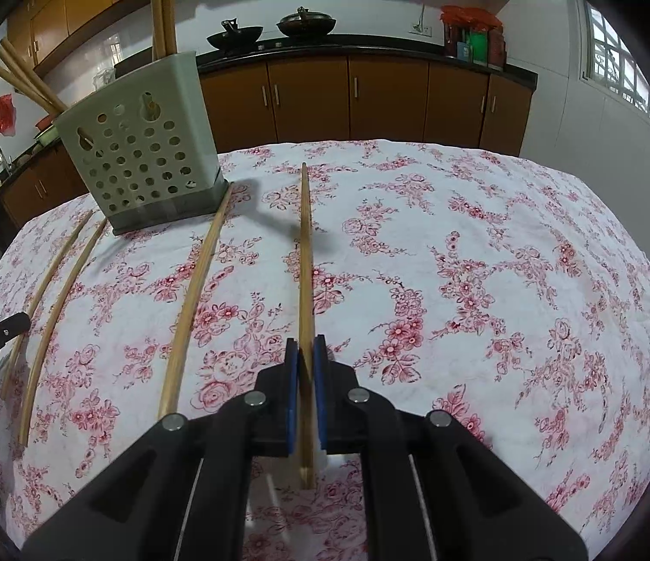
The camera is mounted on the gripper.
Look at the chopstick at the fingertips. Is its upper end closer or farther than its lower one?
Farther
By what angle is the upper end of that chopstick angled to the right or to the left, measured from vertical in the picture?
0 degrees
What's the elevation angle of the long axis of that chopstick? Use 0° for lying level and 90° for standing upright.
0 degrees
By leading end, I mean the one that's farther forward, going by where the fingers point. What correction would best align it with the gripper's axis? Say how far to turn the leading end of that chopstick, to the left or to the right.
0 degrees
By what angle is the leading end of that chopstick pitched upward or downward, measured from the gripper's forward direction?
Upward by 35 degrees
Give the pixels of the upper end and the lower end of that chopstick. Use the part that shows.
[305, 162] and [307, 488]
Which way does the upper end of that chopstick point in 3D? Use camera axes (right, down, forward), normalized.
[-0.05, -0.76, 0.65]
